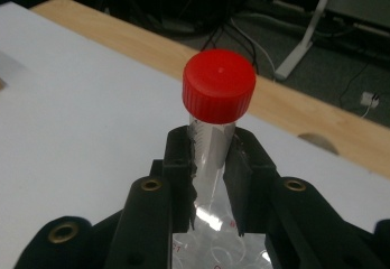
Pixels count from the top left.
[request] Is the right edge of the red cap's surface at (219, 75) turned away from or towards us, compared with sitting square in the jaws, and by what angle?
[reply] 0 degrees
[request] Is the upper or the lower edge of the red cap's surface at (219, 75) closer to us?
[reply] Lower
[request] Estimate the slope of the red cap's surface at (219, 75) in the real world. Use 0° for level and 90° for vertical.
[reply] 9 degrees
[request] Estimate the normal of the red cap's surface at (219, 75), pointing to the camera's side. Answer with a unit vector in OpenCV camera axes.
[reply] (0.05, -0.49, -0.87)
